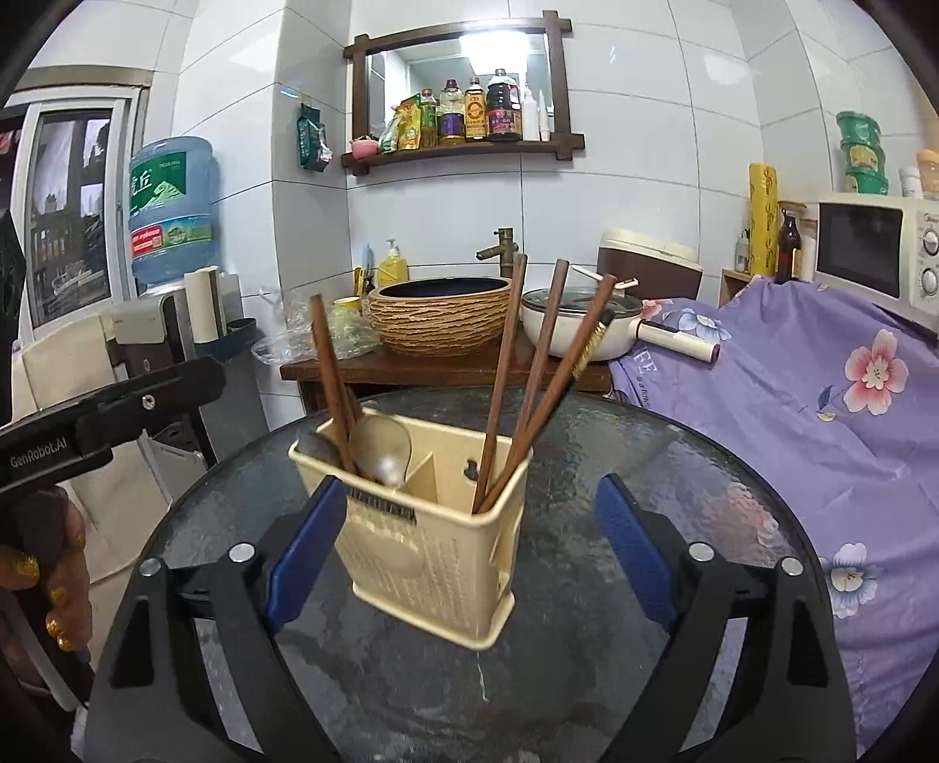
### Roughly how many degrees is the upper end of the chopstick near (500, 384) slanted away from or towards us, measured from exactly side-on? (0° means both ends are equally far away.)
3° towards

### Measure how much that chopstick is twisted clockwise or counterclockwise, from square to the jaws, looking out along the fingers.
10° CW

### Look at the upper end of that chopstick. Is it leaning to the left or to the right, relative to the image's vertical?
right

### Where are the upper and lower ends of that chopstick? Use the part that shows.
(522, 254) and (476, 513)

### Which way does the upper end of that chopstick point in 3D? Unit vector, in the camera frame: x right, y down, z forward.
(0.17, -0.98, -0.05)

